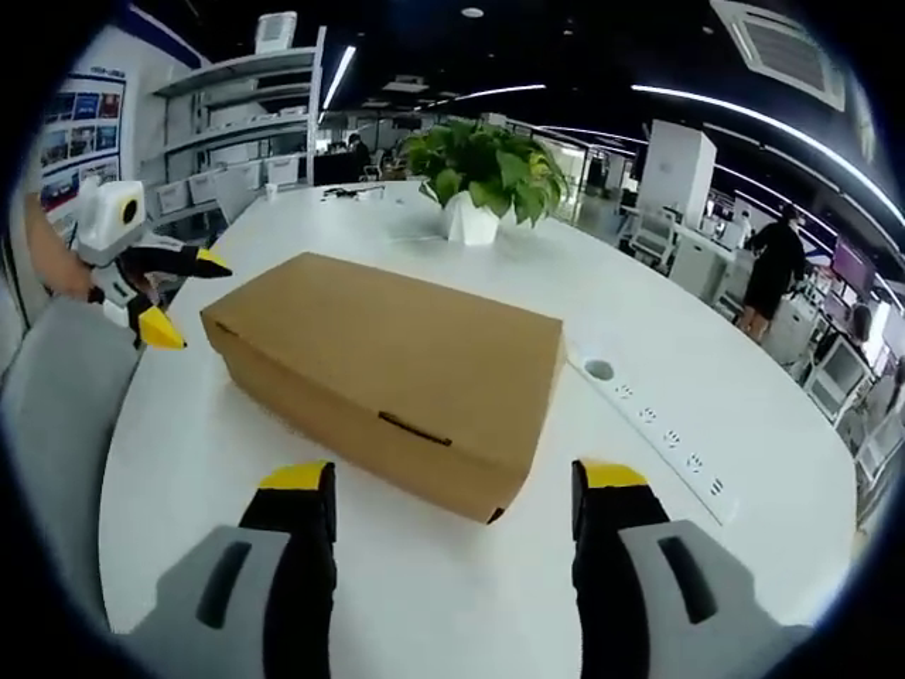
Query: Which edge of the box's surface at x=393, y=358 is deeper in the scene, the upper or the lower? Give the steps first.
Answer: Normal (right, down, forward): (0.09, -0.80, -0.59)
Result: The upper edge
